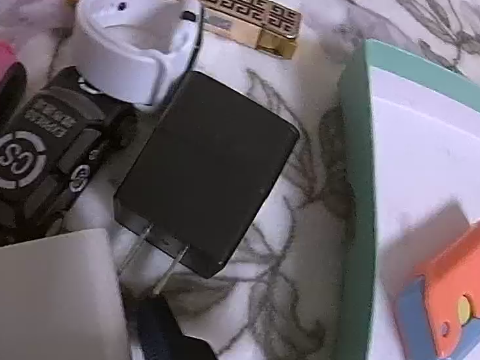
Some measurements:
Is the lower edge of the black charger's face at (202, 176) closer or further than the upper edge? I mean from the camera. closer
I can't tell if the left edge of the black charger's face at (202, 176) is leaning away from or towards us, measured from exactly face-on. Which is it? towards
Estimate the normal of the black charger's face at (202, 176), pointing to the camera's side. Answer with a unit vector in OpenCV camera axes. [0.24, -0.28, -0.93]
